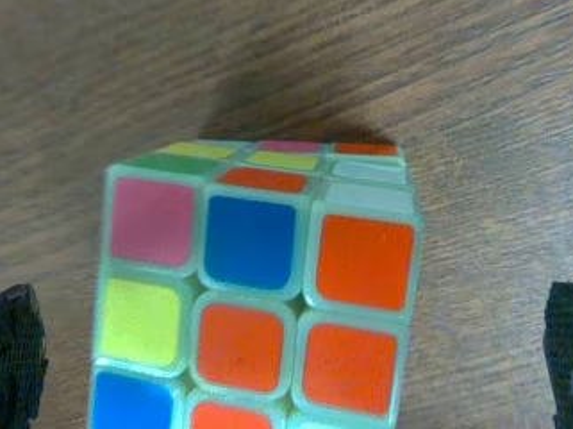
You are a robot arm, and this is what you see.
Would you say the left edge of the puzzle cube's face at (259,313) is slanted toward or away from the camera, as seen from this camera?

Away from the camera

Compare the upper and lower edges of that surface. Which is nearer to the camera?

The upper edge

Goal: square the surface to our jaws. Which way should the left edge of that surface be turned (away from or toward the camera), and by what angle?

Turn it toward the camera by 10°

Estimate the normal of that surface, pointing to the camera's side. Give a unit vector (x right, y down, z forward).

(-0.17, 0.25, -0.95)

